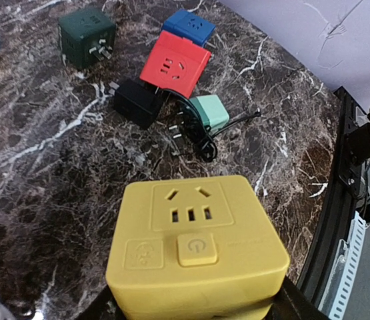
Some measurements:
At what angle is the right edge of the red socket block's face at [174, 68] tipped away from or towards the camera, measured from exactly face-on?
5 degrees towards the camera
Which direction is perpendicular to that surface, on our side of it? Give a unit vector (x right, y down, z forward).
(-0.04, 0.35, -0.93)
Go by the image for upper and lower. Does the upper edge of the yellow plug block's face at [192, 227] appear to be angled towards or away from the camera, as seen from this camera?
Away from the camera
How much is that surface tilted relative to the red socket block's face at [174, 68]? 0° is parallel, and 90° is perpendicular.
83 degrees
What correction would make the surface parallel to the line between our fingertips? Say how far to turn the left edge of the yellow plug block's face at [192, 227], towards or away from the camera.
0 degrees
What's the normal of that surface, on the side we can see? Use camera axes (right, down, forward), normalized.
(-0.05, -0.88, -0.46)
